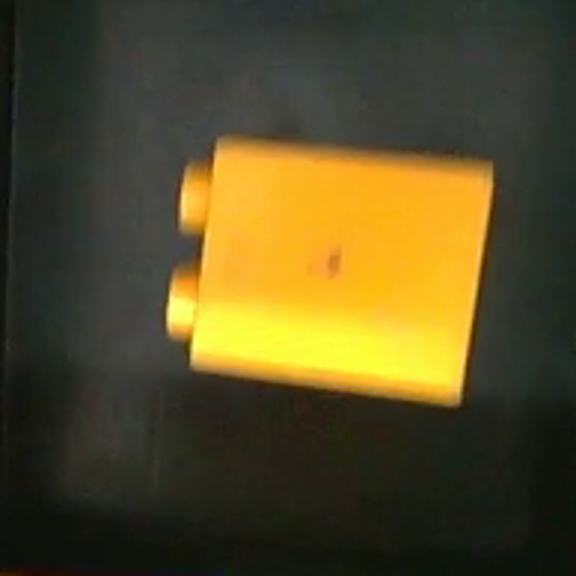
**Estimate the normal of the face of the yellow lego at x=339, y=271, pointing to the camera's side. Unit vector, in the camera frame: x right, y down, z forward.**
x=-0.08, y=0.02, z=-1.00

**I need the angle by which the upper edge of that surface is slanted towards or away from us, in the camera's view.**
0°.

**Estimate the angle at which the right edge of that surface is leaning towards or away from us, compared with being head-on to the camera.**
Towards us by 2°.

